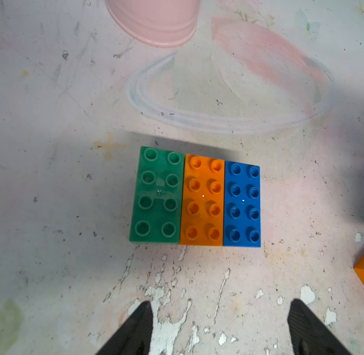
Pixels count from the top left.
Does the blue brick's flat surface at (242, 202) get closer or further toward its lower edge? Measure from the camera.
Closer.
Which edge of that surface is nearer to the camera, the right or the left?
Left.
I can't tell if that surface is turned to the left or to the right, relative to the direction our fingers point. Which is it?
Right.
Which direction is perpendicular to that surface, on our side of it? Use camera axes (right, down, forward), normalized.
x=0.14, y=-0.27, z=-0.95
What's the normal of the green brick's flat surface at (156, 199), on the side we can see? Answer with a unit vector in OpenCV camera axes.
x=0.16, y=-0.33, z=-0.93
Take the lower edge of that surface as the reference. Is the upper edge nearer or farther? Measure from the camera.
Farther.
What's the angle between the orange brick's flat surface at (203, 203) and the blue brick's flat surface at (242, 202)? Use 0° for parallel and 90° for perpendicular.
0°.
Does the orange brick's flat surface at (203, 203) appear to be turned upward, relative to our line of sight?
Yes.
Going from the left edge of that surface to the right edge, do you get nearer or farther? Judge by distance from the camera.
Farther.
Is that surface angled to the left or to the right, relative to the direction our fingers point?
Right.
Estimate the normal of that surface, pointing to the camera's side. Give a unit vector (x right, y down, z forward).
x=0.14, y=-0.27, z=-0.95
